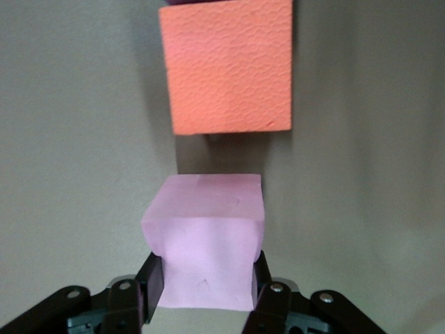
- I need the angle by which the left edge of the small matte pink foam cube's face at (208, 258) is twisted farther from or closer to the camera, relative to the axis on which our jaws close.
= 5° farther
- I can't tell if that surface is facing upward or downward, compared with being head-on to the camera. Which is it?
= Down
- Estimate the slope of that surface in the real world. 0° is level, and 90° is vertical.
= 11°
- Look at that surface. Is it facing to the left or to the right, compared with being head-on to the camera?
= Left
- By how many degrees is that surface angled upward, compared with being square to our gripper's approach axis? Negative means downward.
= -18
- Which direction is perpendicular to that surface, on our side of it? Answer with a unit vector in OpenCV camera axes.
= [-0.10, 0.38, -0.92]
